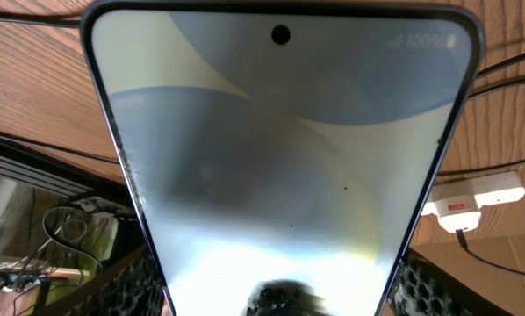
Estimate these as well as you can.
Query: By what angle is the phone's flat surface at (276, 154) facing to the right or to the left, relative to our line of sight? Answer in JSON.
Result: {"direction": "left", "degrees": 4}
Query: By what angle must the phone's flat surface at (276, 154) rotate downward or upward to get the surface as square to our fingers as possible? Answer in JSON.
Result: {"turn": "up", "degrees": 3}
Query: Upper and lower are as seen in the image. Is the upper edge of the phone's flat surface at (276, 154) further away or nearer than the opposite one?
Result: nearer
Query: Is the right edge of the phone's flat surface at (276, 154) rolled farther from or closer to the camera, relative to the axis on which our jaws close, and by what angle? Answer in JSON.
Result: {"direction": "closer", "degrees": 2}
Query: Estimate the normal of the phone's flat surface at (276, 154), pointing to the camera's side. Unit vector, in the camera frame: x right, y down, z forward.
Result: [-0.10, 0.49, -0.87]
